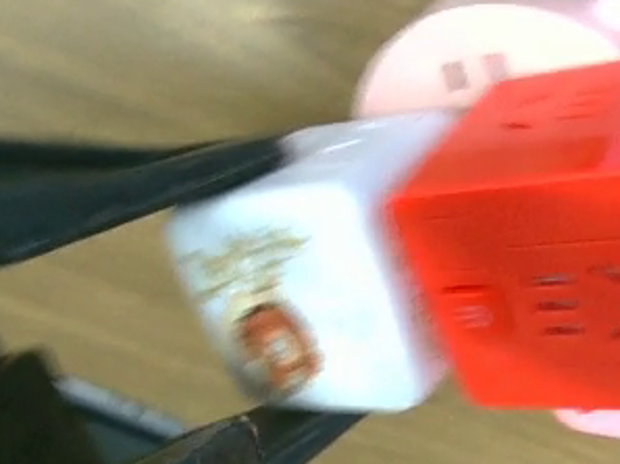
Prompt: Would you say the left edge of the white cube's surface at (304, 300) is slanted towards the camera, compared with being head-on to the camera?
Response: No.

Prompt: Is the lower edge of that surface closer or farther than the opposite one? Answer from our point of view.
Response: Farther.

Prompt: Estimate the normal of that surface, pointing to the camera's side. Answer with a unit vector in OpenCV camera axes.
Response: [-0.54, 0.36, -0.76]

